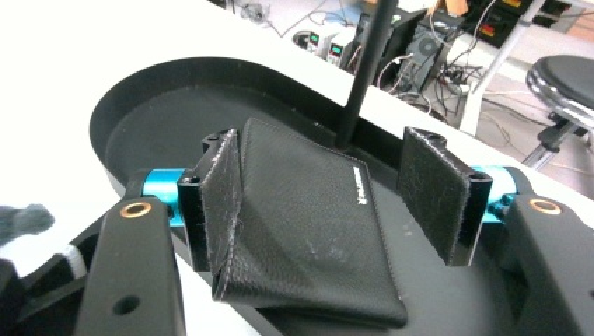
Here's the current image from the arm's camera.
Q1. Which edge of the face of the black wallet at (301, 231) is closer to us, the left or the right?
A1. left

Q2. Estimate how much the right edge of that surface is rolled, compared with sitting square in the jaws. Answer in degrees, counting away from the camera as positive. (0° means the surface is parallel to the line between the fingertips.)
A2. 10

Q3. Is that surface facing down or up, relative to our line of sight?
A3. up

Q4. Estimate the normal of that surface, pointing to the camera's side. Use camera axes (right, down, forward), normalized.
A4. (0.18, -0.67, -0.72)

